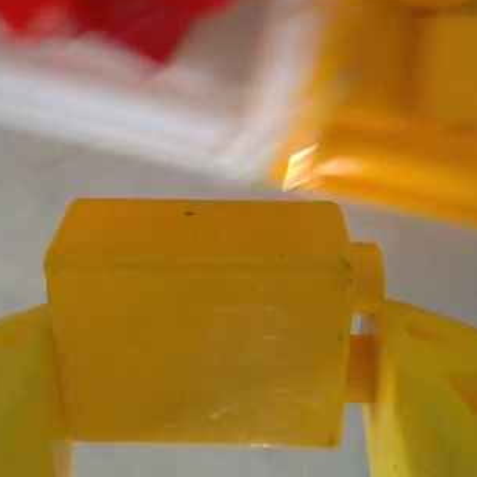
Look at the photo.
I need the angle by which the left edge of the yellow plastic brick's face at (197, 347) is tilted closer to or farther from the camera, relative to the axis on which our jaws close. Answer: Farther by 2°.
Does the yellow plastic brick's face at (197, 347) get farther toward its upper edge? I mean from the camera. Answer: No.
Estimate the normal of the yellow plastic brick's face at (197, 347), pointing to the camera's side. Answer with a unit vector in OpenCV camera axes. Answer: [0.01, 0.56, -0.83]
